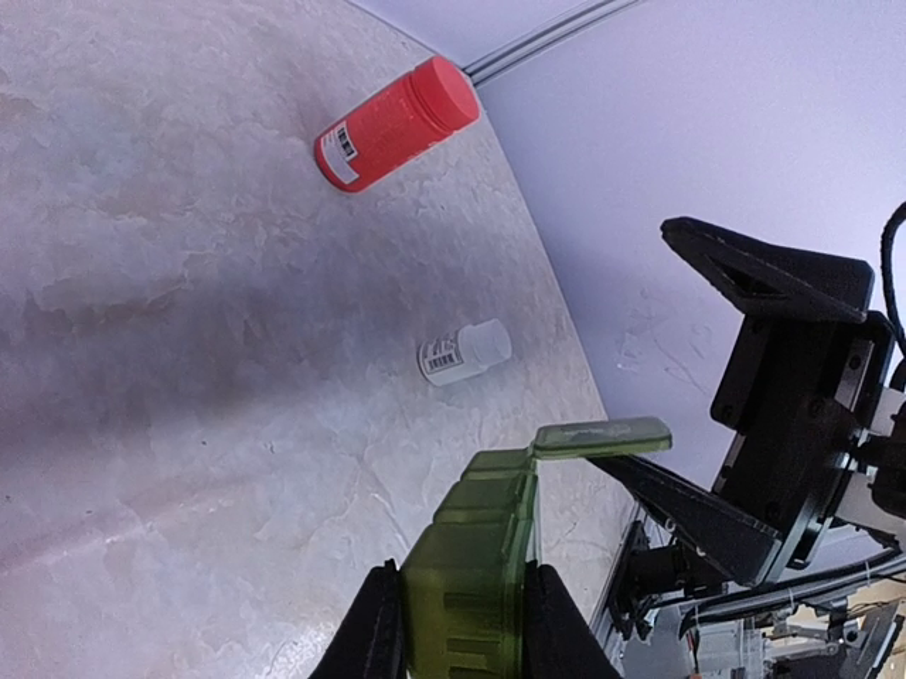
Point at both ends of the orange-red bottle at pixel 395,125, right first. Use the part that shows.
469,79 and 323,175
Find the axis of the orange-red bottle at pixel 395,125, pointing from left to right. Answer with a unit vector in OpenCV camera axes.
[0.82, -0.34, -0.46]
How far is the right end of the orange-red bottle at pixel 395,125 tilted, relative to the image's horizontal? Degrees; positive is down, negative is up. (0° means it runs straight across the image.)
-33
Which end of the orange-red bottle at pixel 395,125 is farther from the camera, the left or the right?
left
